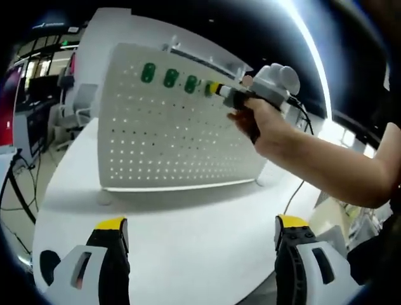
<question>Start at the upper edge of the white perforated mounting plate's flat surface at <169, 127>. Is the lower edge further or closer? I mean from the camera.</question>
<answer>further</answer>
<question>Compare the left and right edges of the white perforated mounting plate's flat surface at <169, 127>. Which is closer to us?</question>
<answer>left</answer>
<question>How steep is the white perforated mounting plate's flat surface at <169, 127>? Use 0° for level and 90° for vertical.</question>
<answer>90 degrees</answer>
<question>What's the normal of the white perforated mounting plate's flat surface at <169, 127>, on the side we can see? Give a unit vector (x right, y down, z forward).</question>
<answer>(0.47, 0.47, -0.75)</answer>
